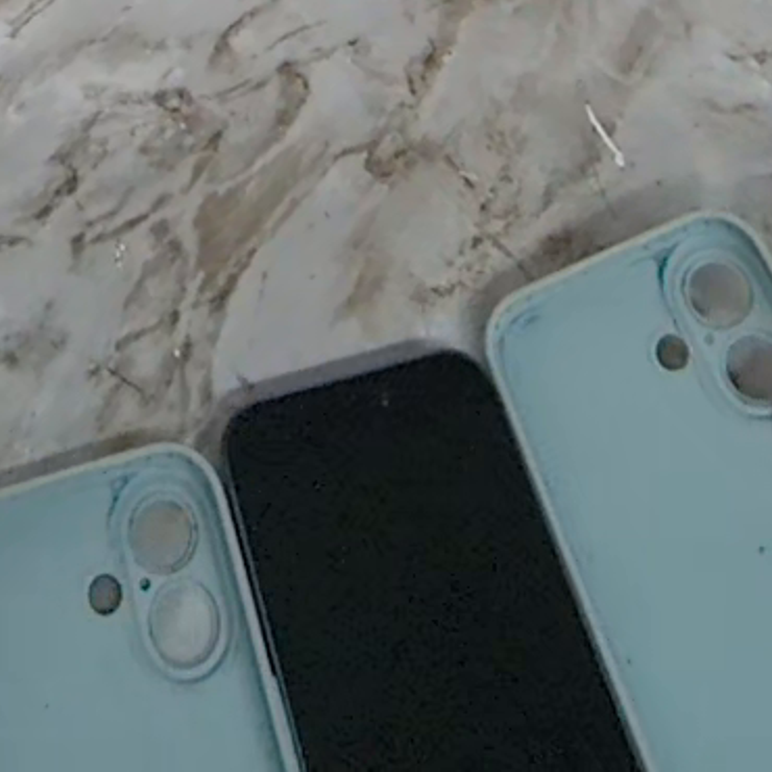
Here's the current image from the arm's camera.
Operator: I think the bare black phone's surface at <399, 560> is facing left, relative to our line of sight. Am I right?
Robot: no
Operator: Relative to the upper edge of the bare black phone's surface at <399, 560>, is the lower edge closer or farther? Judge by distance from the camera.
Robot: closer
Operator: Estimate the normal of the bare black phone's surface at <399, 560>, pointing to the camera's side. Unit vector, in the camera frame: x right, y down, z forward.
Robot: x=0.18, y=-0.37, z=-0.91
